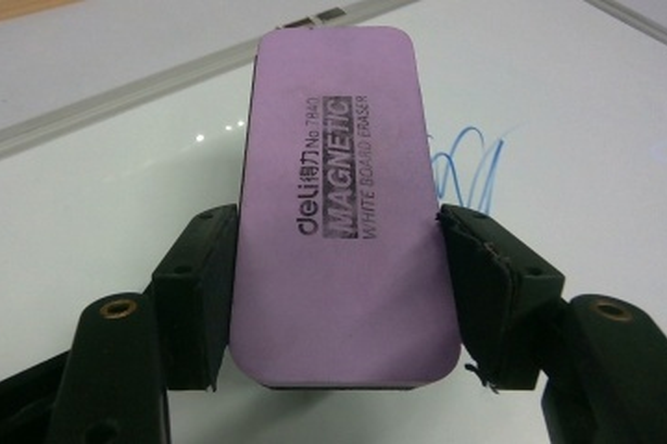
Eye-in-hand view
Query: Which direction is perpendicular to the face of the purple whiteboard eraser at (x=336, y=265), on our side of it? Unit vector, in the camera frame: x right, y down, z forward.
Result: (0.06, -0.32, -0.95)
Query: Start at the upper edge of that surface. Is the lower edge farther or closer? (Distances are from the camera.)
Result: closer
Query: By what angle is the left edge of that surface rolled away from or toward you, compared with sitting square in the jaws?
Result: away by 1 degree
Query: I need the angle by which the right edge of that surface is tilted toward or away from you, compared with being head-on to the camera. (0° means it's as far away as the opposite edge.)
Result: away by 4 degrees
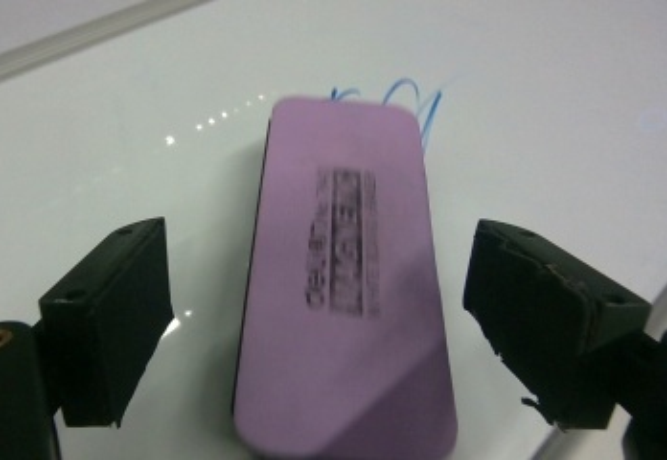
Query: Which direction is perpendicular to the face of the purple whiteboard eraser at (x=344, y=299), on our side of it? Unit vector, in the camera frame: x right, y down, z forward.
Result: (0.15, -0.52, -0.84)
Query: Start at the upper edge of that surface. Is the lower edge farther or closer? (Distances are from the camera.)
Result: closer
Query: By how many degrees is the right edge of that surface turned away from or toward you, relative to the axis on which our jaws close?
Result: away by 2 degrees
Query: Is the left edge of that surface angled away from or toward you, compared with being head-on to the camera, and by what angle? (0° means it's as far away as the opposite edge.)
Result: toward by 11 degrees
